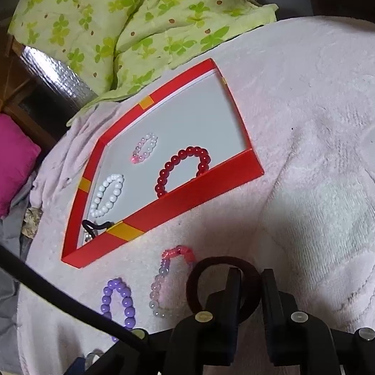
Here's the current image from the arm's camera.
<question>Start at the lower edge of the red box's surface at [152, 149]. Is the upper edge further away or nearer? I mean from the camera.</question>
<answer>further away</answer>
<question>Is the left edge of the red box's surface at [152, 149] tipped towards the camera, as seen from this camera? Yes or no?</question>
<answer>no</answer>
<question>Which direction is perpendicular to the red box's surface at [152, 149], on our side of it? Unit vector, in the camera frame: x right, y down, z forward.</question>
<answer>(-0.57, -0.54, -0.63)</answer>
